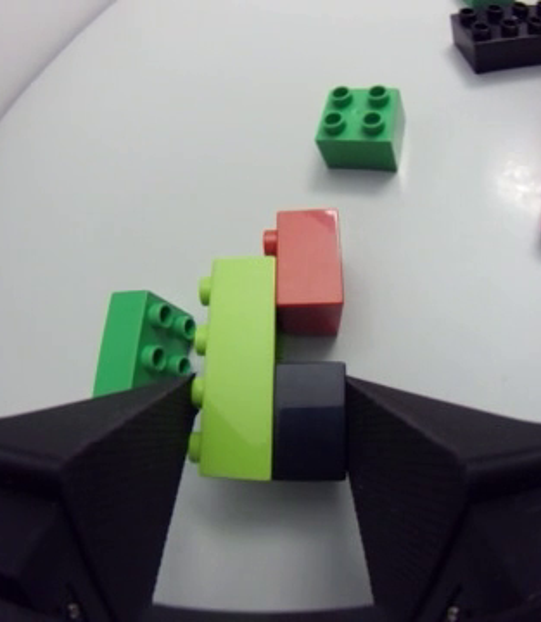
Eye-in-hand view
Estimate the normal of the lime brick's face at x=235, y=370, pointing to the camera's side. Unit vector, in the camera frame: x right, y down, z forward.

[-0.15, -0.35, -0.93]

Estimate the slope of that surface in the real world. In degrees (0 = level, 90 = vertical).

14 deg.

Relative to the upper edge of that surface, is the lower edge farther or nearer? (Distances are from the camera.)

Nearer.

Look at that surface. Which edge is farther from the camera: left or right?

Left.

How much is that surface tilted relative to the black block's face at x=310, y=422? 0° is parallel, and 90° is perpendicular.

5 deg.

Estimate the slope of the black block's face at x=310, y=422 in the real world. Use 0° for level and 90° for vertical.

18 deg.

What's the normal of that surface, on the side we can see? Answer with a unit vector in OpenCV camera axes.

[-0.09, -0.29, -0.95]

